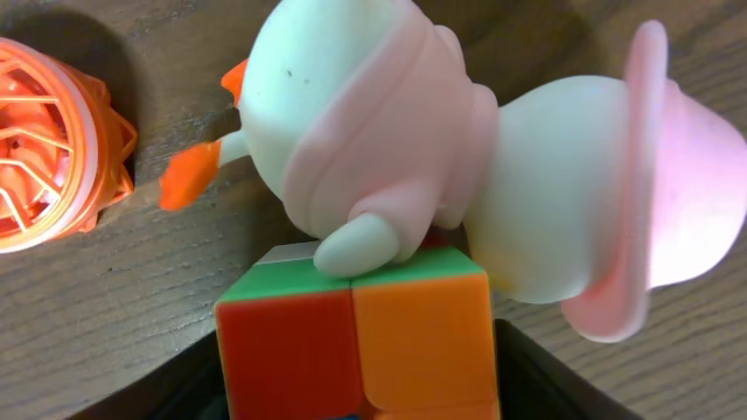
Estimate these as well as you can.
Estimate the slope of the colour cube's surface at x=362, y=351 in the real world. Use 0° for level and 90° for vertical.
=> 4°.
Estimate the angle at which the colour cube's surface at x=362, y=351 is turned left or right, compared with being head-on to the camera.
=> 1° left.
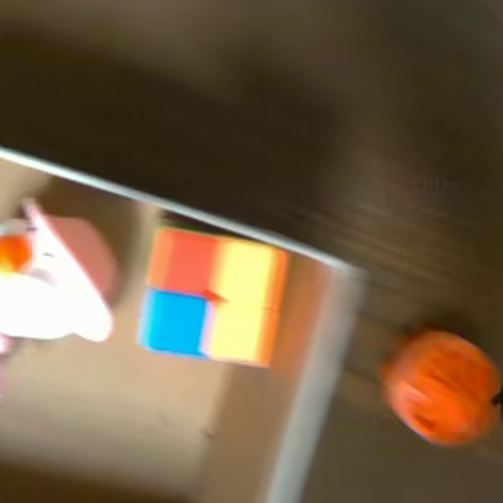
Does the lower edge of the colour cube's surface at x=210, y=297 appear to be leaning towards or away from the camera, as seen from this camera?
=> Away.
